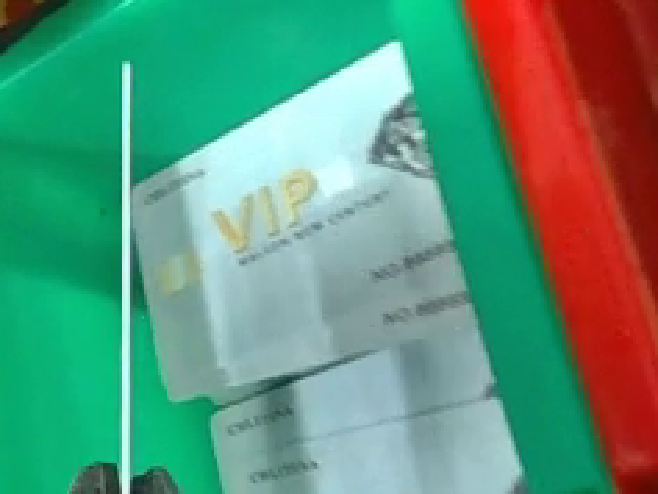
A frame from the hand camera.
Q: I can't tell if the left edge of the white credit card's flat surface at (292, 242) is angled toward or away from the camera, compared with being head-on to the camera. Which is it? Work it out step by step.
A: Normal (right, down, forward): (-0.48, -0.20, -0.85)
Result: Away.
